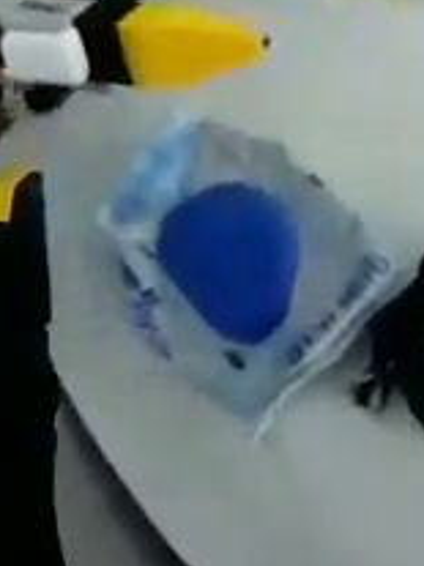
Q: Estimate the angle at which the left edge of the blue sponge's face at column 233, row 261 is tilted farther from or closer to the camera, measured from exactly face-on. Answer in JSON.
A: {"direction": "farther", "degrees": 42}
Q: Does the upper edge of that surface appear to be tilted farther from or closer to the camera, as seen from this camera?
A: Farther
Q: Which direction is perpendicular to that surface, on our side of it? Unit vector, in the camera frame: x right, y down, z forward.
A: (-0.65, -0.31, -0.69)
